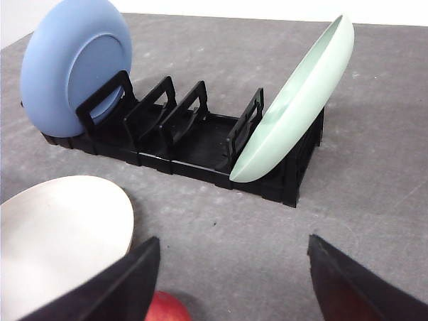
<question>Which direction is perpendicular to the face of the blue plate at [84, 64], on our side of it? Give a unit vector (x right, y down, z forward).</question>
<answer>(0.86, 0.49, -0.16)</answer>
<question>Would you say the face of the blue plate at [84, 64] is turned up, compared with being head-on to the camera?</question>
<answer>nope</answer>
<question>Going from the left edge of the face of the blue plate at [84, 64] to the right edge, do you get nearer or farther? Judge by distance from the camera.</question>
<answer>farther</answer>
